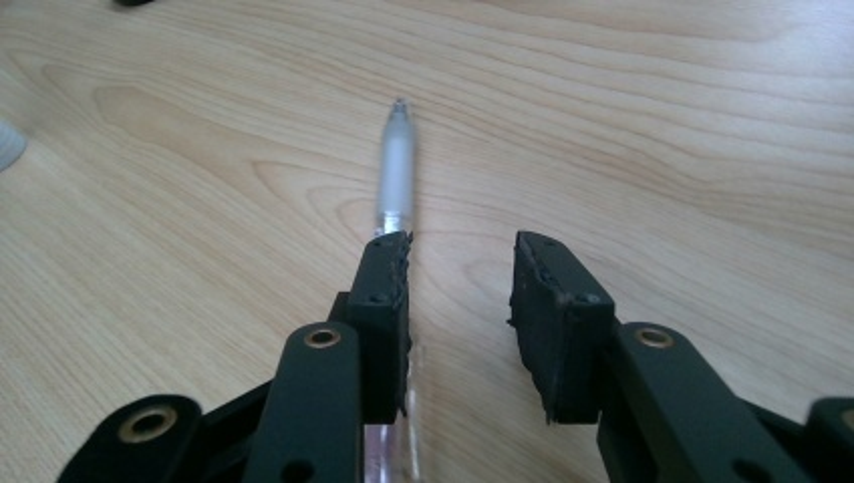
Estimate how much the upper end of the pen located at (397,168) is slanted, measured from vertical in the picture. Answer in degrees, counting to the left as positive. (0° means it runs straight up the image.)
-3

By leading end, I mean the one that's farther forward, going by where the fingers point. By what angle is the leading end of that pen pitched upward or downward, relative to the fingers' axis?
45 degrees up

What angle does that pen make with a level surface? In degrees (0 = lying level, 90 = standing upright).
2 degrees

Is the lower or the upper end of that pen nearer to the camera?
lower

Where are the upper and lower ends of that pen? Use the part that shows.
(400,99) and (394,235)

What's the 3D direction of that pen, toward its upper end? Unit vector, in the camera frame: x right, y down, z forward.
x=0.01, y=-0.89, z=0.46

